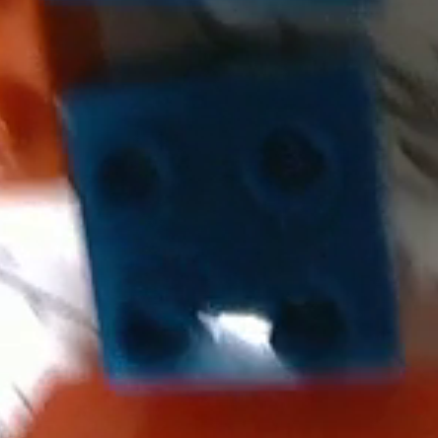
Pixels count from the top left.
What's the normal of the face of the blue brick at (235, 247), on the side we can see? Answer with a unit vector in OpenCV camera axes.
(-0.11, 0.34, -0.93)
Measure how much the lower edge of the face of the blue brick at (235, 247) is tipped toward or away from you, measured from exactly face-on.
22° away
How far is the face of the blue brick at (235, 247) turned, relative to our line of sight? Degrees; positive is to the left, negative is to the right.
6
